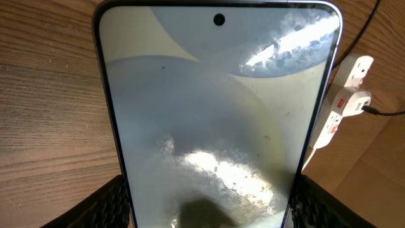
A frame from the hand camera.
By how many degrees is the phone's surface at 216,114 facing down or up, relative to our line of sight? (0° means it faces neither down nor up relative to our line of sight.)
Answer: 26° down
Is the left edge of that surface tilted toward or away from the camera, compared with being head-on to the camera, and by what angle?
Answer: 3° toward
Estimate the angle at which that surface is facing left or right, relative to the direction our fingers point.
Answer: 0°
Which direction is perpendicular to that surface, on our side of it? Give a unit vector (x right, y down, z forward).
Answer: x=-0.01, y=0.44, z=-0.90
